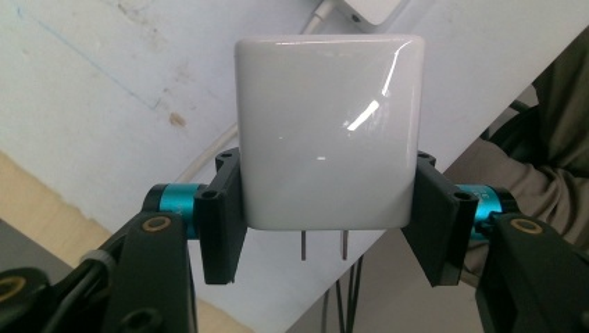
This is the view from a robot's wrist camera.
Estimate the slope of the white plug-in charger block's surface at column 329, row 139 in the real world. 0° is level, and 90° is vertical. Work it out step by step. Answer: Normal (right, down, forward): [-0.02, 0.24, -0.97]
Up: [-0.07, 0.21, -0.98]
Result: 3 deg
